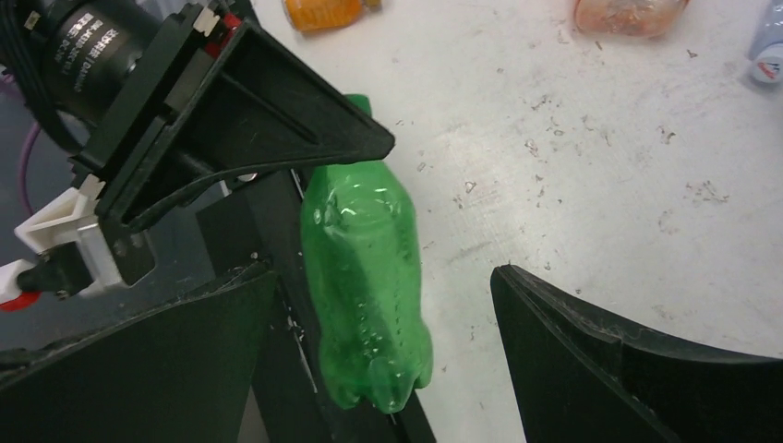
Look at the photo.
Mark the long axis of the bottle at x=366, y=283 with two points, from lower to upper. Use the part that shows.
x=385, y=414 and x=348, y=162

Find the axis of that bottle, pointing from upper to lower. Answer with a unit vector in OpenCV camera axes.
x=0.13, y=0.98, z=0.12

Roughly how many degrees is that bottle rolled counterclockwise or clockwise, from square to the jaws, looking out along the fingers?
11° counterclockwise

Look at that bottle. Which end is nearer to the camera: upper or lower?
upper

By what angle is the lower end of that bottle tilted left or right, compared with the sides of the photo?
8° right

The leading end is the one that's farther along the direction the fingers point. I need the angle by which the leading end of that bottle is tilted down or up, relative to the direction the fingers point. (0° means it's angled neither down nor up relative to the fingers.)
47° up

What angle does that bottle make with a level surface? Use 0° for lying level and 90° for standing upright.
19°

